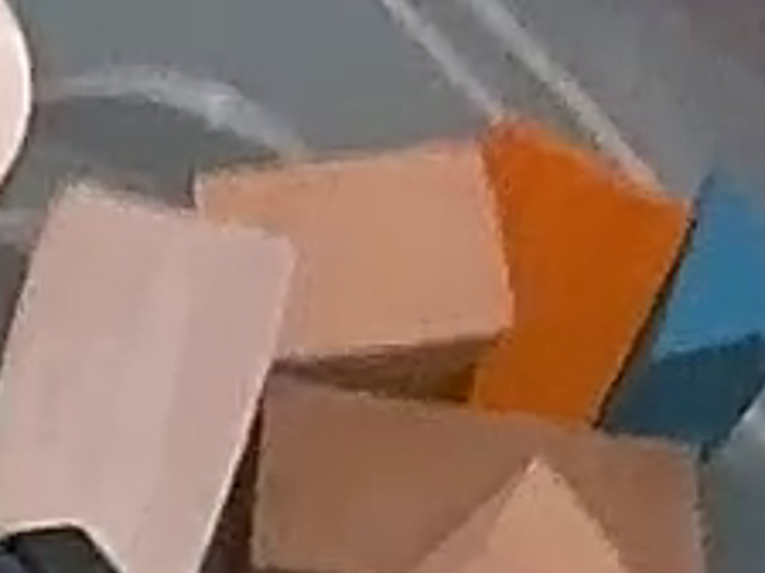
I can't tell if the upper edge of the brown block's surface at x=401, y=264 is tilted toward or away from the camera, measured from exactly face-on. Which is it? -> Away
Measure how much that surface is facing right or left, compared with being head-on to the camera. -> Right by 6°
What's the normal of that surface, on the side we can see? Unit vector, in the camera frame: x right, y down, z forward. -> x=0.08, y=-0.59, z=-0.80
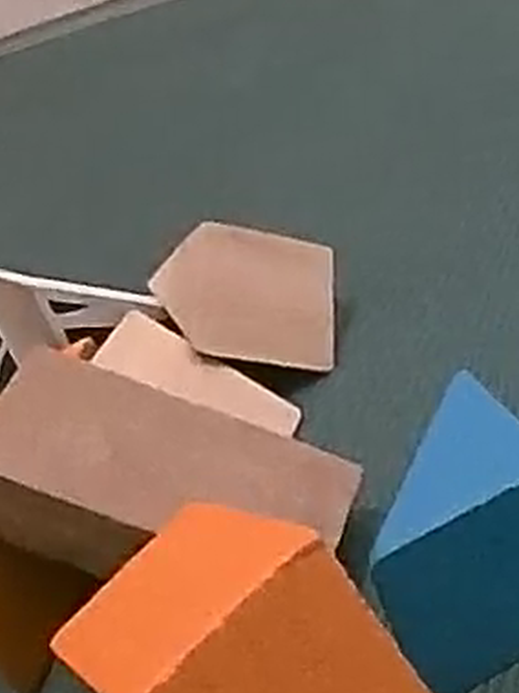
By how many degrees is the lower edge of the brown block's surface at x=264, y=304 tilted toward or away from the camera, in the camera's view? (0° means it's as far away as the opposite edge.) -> Toward by 28°
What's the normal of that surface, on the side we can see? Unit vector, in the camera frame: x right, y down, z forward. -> x=0.31, y=-0.42, z=-0.85
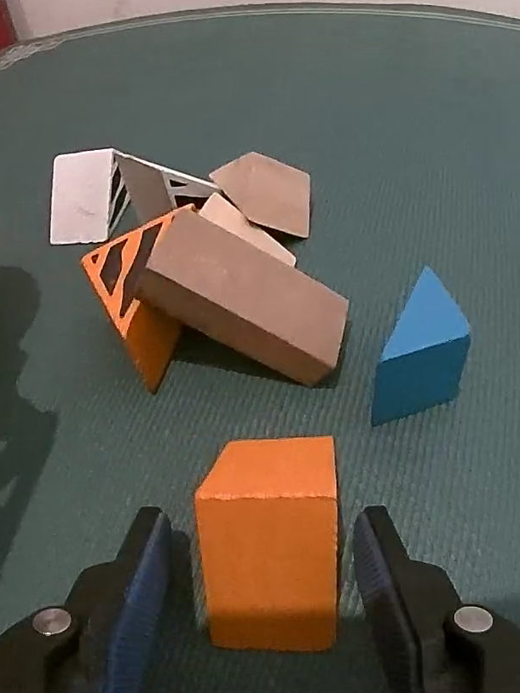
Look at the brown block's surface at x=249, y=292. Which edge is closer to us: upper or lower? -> Lower
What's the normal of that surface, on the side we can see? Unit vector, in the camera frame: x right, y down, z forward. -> x=0.42, y=-0.44, z=-0.79
